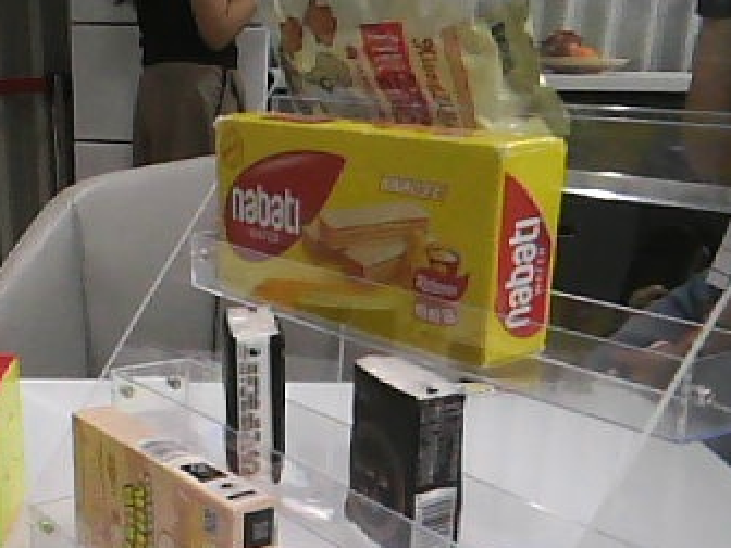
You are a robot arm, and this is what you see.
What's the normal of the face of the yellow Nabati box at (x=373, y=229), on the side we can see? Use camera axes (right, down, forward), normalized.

x=-0.74, y=0.10, z=-0.67

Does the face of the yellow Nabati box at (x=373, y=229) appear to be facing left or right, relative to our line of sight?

Left.

